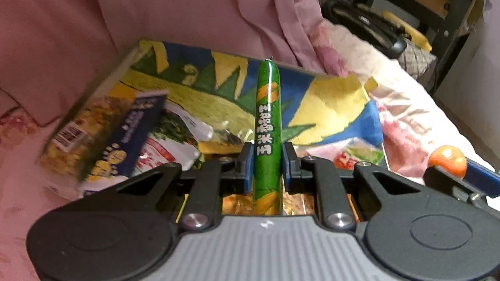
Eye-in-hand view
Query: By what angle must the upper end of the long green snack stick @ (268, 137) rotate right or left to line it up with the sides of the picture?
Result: Turn it left by 1 deg
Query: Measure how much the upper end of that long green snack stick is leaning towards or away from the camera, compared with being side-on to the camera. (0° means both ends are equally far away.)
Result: Away by 30 deg
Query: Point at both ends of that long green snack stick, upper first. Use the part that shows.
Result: (269, 60) and (266, 214)
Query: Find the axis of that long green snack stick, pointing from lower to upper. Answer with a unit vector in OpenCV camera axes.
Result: x=0.06, y=-0.89, z=0.44
